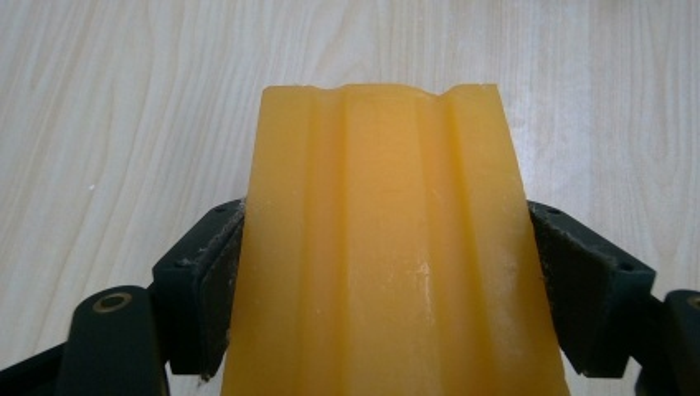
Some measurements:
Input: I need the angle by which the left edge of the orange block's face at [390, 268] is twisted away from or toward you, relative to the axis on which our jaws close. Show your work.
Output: Normal (right, down, forward): [-0.01, -0.35, -0.94]
Line between the fingertips: [1.00, 0.00, 0.00]
Result: Away by 1°.
